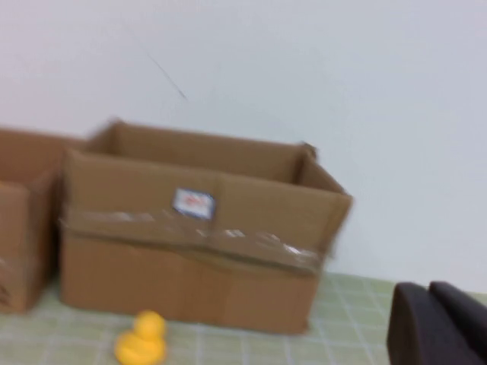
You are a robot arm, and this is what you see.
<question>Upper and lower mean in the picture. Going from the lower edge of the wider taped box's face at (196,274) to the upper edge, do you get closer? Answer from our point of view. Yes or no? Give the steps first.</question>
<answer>Normal (right, down, forward): [-0.02, 0.42, -0.91]
Result: yes</answer>
